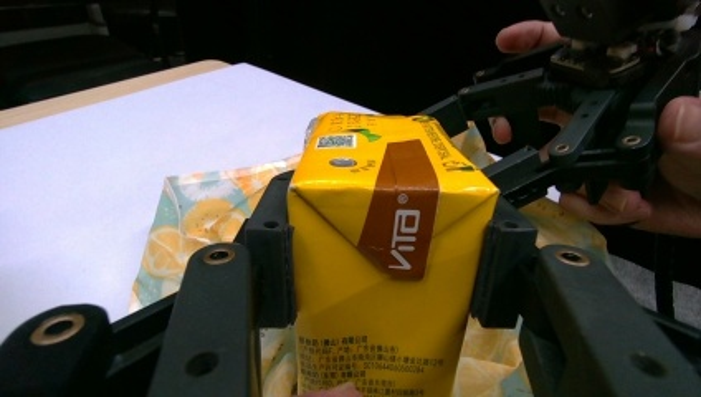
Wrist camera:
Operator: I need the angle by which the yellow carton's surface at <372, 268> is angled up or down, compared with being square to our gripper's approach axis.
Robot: Down by 7 deg.
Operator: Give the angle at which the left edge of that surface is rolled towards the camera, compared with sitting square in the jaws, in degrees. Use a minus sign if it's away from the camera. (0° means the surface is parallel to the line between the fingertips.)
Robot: -2
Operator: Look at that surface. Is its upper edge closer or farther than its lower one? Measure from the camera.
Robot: Closer.
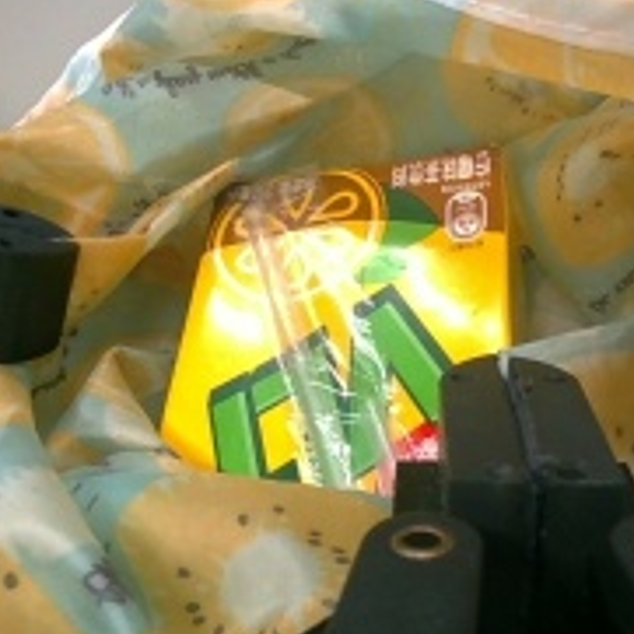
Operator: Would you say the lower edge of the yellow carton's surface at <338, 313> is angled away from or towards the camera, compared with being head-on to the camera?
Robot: Towards the camera.
